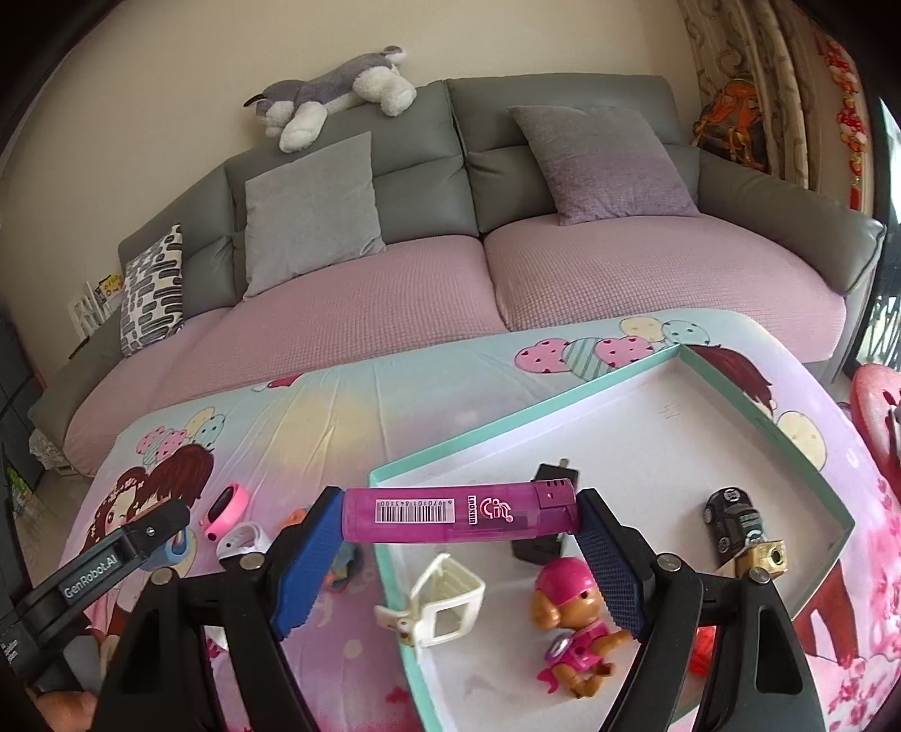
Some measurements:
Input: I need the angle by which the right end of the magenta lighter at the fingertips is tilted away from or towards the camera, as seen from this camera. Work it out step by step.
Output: Ends: right (x=578, y=503); left (x=339, y=518)
Axis, left to right (right, down, forward): x=1.00, y=-0.06, z=0.01
Result: 1 degree away from the camera
